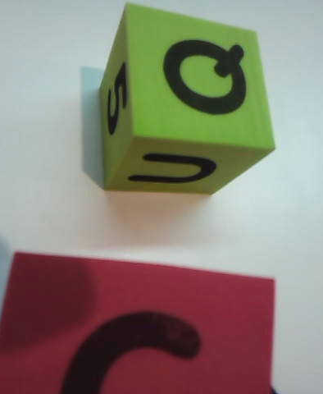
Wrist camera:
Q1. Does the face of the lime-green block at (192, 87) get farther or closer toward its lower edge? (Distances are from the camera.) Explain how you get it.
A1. Normal (right, down, forward): (0.32, -0.31, -0.89)
Result: Closer.

